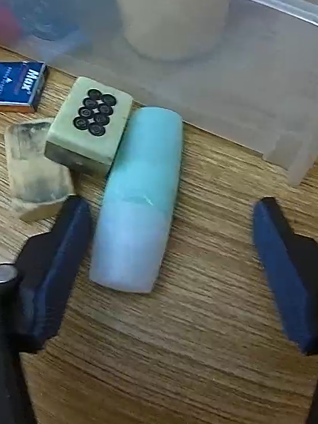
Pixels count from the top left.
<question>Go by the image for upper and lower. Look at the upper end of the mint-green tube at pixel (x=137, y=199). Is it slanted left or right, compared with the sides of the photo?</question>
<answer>Right</answer>
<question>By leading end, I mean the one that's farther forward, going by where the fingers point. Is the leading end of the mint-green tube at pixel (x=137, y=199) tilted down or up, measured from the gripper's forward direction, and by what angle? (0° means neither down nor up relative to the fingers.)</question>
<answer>42 degrees up</answer>
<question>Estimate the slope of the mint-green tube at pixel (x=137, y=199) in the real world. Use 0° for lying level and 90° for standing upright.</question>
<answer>3 degrees</answer>
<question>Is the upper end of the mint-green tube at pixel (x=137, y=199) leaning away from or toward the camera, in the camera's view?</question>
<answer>Away from the camera</answer>
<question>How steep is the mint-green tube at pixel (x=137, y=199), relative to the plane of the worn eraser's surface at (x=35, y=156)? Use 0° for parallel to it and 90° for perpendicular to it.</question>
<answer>0 degrees</answer>
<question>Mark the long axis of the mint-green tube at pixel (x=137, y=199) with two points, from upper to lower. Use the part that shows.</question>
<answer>(x=154, y=106) and (x=121, y=291)</answer>
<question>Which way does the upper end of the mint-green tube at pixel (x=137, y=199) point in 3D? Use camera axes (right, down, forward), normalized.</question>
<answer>[0.14, -0.94, 0.31]</answer>
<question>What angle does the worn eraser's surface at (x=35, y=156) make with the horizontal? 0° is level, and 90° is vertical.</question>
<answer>4 degrees</answer>
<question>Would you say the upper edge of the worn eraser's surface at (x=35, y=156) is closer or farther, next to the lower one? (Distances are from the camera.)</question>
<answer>Farther</answer>
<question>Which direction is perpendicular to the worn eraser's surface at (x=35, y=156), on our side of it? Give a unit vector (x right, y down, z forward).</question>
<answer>[-0.06, -0.32, -0.95]</answer>
